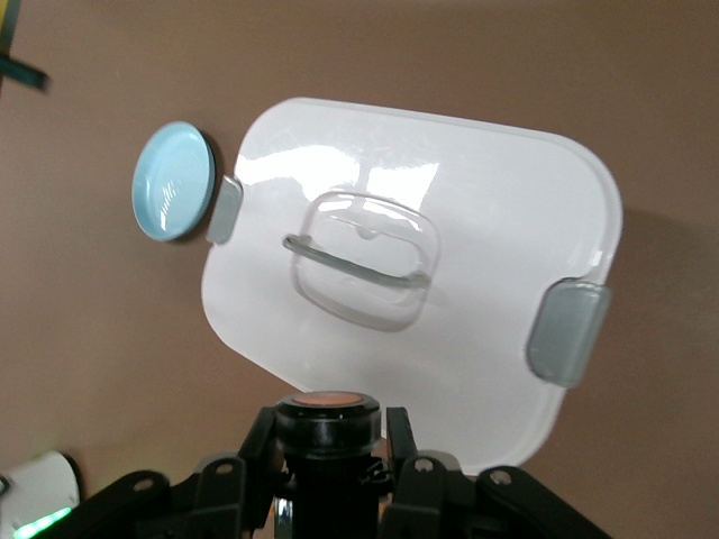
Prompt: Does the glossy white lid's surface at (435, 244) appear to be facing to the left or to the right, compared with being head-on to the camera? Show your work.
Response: Normal (right, down, forward): (-0.50, -0.08, -0.86)
Result: left

